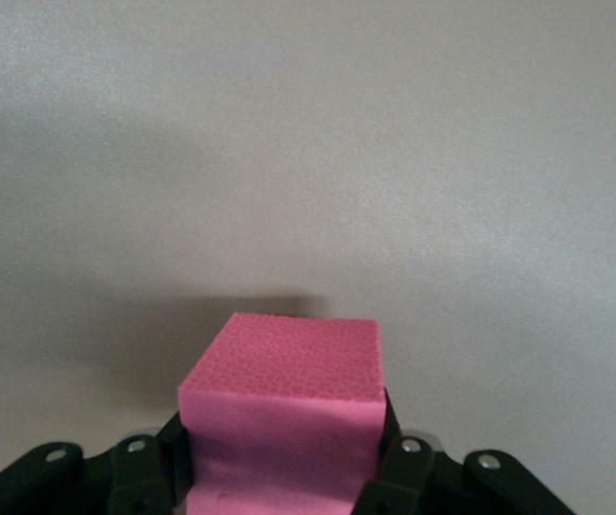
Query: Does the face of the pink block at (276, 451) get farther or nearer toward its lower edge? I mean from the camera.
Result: farther
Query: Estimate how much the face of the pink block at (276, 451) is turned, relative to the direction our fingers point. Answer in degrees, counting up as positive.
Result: -12
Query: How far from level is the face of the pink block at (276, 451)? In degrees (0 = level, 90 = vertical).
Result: 14 degrees
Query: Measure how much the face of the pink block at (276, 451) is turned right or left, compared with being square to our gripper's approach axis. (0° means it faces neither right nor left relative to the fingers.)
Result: 5 degrees left
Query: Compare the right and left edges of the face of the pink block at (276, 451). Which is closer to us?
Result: right
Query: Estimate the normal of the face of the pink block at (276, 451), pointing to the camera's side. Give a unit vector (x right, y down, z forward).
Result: (-0.10, 0.27, -0.96)
